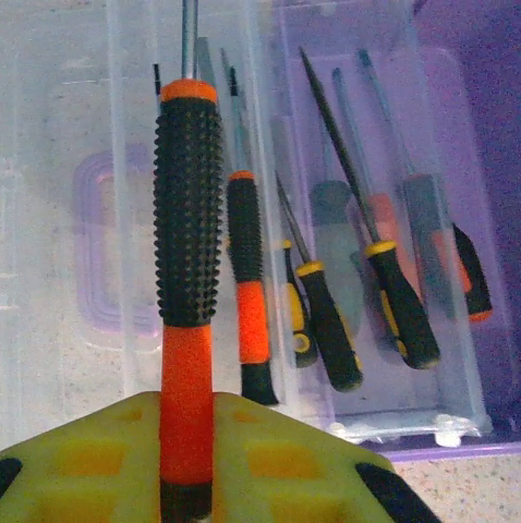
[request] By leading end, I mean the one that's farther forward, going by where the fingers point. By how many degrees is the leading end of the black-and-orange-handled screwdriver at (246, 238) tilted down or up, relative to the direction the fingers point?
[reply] up by 50°
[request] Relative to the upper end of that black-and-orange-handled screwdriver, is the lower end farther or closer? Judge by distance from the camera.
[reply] closer
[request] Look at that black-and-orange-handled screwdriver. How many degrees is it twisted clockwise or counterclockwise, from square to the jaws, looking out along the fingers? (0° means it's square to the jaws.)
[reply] counterclockwise by 4°
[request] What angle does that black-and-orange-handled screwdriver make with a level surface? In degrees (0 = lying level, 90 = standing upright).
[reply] 4°
